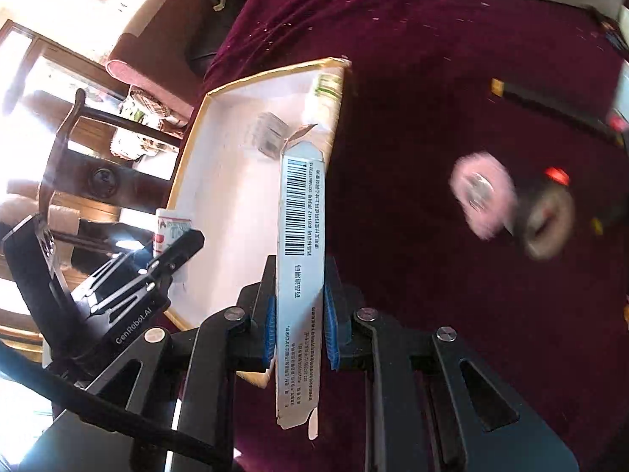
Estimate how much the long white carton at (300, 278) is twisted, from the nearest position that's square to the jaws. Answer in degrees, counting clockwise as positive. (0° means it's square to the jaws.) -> 2
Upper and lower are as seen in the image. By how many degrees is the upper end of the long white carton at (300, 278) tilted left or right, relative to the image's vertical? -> right by 2 degrees
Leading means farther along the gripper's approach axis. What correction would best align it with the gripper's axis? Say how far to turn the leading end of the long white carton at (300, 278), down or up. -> turn it down by 62 degrees
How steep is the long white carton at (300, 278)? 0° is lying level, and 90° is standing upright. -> 2 degrees
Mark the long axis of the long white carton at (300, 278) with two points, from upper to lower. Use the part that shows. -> (306, 124) and (294, 429)
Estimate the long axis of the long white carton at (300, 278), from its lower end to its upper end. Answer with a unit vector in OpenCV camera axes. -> x=0.03, y=-1.00, z=0.09
